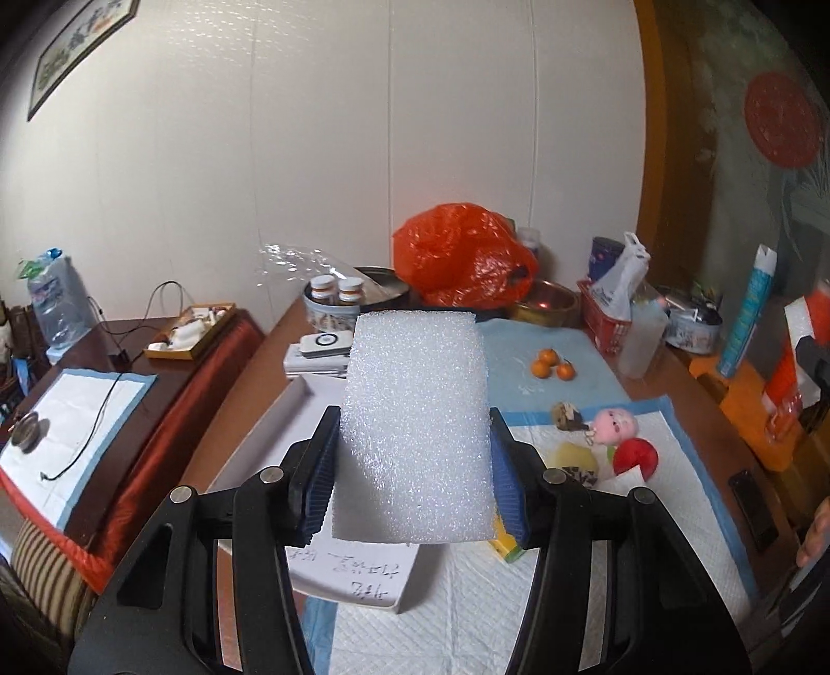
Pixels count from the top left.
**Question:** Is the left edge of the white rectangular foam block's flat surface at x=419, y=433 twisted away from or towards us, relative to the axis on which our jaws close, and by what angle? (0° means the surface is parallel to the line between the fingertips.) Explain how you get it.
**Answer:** Normal (right, down, forward): x=0.01, y=-0.60, z=-0.80
Line between the fingertips: x=1.00, y=0.01, z=0.02
Result: 1 degree away

